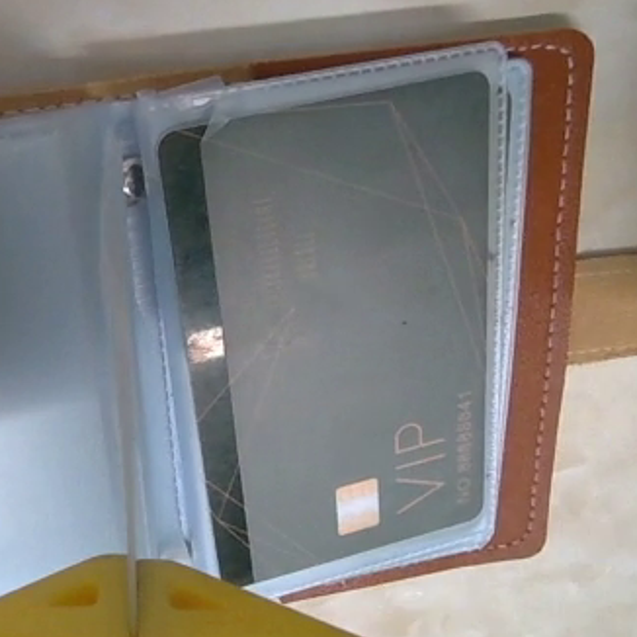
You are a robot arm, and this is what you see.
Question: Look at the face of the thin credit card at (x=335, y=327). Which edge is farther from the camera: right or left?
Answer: right

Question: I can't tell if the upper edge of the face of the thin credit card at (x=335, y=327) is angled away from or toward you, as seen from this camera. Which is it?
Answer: toward

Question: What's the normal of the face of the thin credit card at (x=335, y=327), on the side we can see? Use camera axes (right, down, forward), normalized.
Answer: x=0.38, y=0.36, z=-0.86

